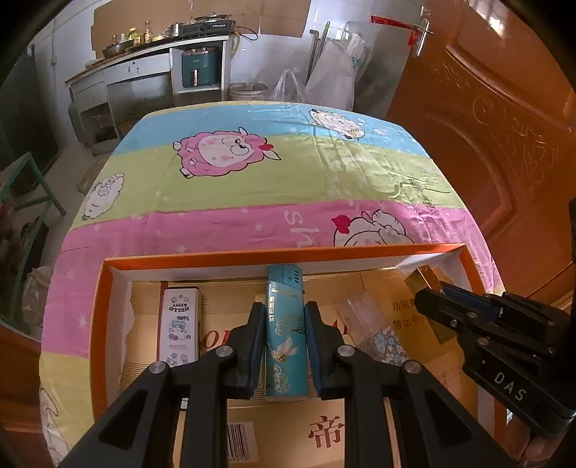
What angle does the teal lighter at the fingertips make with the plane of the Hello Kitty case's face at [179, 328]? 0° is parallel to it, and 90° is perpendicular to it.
0 degrees
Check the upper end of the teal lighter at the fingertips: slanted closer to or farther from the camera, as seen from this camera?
Farther
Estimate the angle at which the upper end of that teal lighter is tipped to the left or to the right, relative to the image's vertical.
0 degrees
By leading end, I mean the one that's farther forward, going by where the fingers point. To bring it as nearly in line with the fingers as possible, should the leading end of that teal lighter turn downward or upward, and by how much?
Turn it 39 degrees down
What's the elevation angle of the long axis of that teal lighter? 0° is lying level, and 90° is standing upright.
4 degrees
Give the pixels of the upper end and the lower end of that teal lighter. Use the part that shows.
[285, 264] and [285, 400]
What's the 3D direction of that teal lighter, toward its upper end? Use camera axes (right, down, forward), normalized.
x=-0.01, y=-0.76, z=0.65
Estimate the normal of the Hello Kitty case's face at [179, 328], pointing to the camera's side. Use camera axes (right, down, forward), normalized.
x=0.14, y=-0.64, z=-0.75
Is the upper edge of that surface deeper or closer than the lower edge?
Deeper
